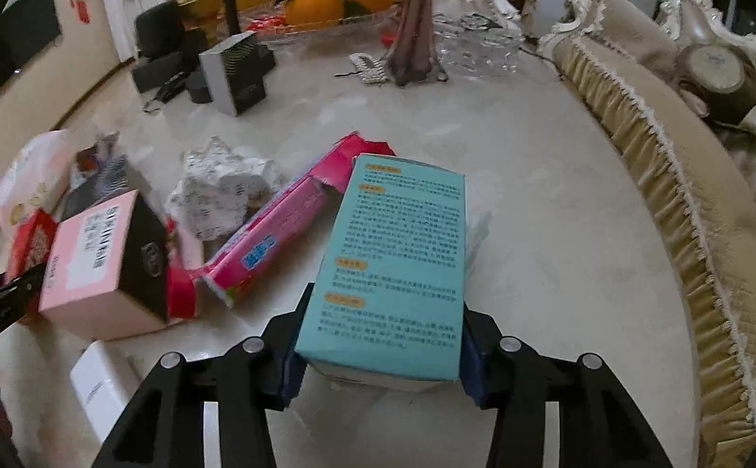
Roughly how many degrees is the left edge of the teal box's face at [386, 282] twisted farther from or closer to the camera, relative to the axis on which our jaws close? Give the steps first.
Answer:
Normal (right, down, forward): (0.06, -0.57, -0.82)
Line between the fingertips: (1.00, 0.00, -0.01)
Result: closer to the camera by 4 degrees
